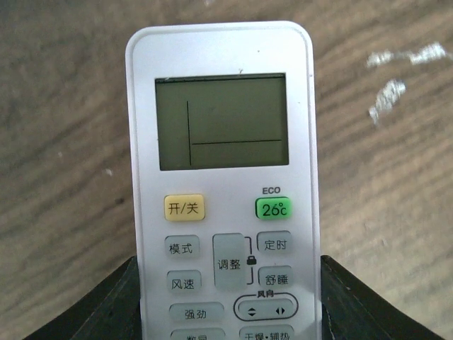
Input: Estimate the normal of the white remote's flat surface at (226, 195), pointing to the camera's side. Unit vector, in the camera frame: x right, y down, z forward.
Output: [0.00, 0.03, -1.00]
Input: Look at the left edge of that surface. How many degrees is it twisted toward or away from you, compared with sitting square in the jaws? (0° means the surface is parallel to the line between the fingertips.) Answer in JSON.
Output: {"direction": "toward", "degrees": 1}
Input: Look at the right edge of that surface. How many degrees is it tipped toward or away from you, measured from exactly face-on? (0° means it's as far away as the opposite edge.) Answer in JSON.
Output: {"direction": "none", "degrees": 0}
